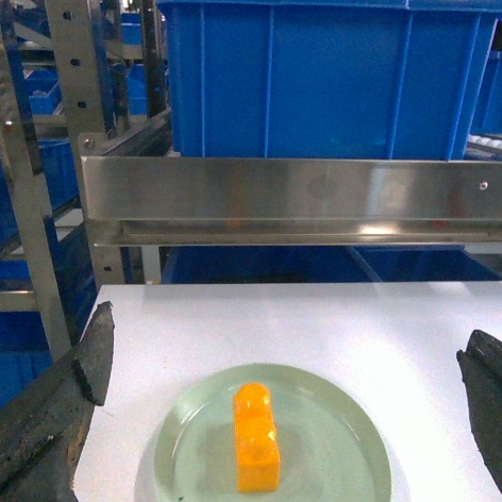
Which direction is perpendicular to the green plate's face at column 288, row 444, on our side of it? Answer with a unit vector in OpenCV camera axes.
[0.04, -0.85, -0.52]
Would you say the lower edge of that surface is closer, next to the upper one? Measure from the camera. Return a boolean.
true
